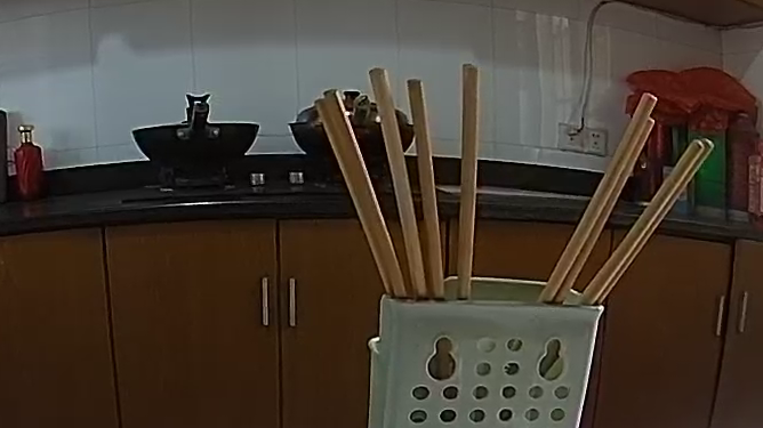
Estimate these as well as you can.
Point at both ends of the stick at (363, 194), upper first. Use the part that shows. (324, 93) and (398, 298)
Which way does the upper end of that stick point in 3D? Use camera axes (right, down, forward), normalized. [-0.28, -0.87, -0.40]
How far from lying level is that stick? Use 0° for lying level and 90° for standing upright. 62 degrees.
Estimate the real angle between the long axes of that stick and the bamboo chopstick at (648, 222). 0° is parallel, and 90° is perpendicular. 47 degrees.
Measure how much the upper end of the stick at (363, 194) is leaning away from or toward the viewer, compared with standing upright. 21 degrees toward.
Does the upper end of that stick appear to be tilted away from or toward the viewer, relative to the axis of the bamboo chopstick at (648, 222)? Toward.
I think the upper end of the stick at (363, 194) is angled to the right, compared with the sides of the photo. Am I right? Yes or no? No.
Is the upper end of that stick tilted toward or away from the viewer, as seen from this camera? Toward.
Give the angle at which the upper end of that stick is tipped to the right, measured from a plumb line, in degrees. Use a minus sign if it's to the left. -19
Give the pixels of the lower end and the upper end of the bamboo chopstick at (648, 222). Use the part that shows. (587, 304) and (706, 139)
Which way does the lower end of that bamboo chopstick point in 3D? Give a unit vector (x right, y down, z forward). [-0.50, 0.83, 0.24]
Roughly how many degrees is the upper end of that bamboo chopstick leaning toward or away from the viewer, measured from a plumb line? 0 degrees.
